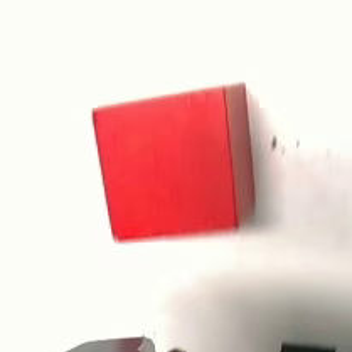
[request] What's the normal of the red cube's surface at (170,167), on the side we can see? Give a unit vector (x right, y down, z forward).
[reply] (-0.21, 0.13, -0.97)
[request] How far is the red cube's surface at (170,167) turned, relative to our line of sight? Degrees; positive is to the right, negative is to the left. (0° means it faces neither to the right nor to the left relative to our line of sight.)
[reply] -13
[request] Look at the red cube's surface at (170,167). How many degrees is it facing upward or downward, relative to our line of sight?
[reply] Down by 7 degrees.
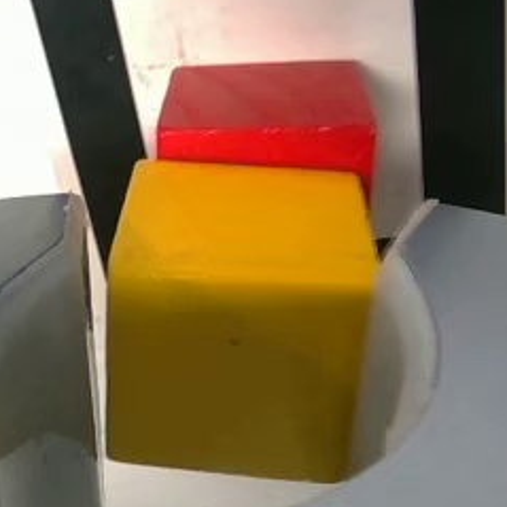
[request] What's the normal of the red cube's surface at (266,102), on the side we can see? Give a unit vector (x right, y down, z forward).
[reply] (0.00, -0.88, -0.48)
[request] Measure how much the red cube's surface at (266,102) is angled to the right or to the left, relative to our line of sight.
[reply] Left by 1 degree.
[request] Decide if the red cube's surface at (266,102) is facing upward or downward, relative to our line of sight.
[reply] Up.
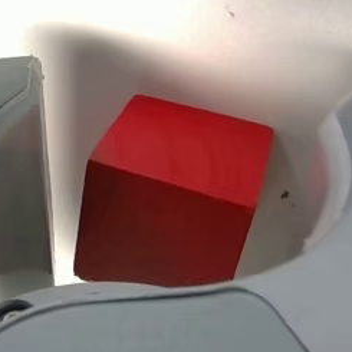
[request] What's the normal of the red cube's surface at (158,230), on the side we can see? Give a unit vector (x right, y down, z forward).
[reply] (-0.22, 0.50, -0.84)
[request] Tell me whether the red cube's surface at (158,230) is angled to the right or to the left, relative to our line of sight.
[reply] Left.
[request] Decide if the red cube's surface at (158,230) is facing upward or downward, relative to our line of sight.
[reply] Down.
